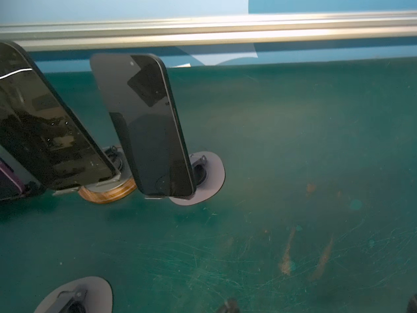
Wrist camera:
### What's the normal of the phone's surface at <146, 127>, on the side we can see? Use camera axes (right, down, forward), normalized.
x=-0.43, y=0.35, z=-0.83

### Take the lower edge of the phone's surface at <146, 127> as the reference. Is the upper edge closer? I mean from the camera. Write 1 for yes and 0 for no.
1

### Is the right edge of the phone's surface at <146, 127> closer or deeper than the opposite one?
Closer.

